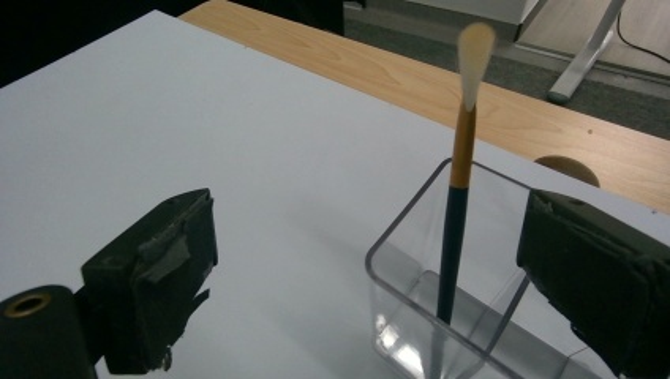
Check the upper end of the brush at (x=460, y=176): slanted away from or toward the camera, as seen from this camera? Toward.
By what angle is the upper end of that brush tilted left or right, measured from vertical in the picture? 7° right.
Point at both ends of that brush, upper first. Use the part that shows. (x=478, y=22) and (x=442, y=321)
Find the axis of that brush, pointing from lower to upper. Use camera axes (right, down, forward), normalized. [-0.04, -0.90, -0.43]
